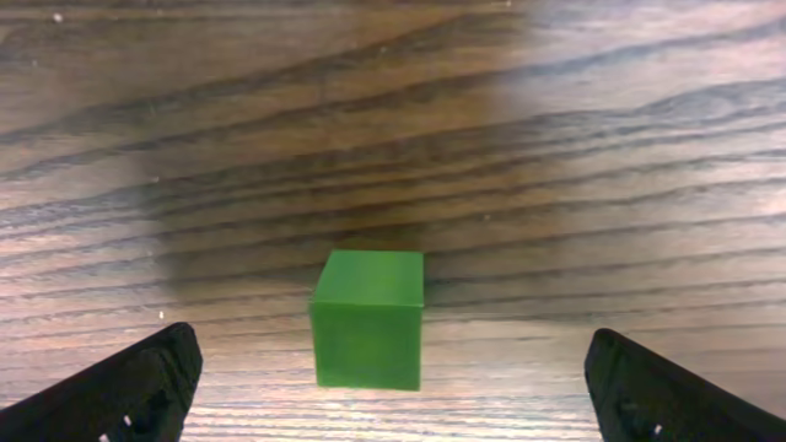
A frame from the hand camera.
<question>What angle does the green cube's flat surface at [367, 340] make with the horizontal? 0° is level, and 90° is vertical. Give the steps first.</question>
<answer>Normal (right, down, forward): (-0.06, 0.33, -0.94)
Up: (-0.05, 0.38, -0.92)
Result: 3°.</answer>
